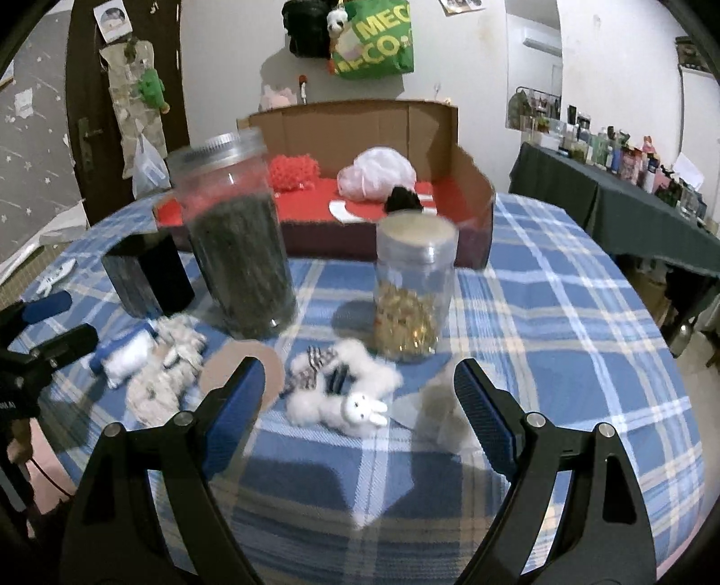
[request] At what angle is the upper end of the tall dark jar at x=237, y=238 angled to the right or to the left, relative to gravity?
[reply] right by 1 deg
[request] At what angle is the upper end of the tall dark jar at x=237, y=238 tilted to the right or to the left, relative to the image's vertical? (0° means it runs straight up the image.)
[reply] left by 15 deg
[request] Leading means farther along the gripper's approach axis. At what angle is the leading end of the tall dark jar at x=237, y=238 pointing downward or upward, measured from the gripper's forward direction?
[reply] down by 68 deg
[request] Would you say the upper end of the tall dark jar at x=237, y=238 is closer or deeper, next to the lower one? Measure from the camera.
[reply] closer
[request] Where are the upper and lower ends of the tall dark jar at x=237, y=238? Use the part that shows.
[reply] x=215, y=136 and x=269, y=338
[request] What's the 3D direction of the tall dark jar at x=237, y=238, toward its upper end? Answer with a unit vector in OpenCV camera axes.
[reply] x=-0.04, y=-0.79, z=-0.62
